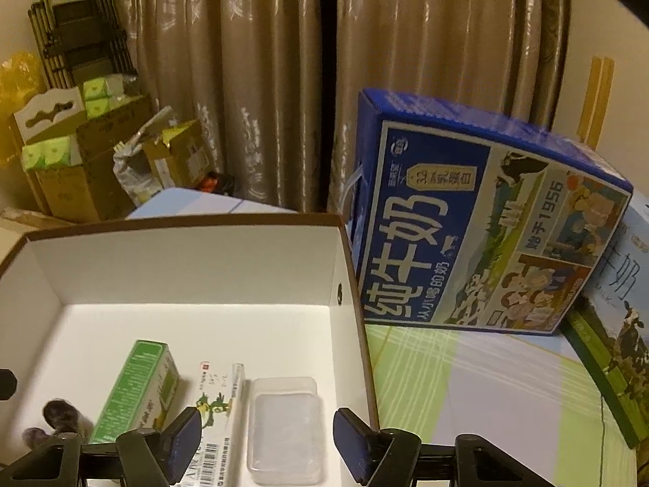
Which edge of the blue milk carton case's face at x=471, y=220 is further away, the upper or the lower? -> the lower edge
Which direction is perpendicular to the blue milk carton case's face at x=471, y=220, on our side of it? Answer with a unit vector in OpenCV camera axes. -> [0.01, 0.59, -0.81]
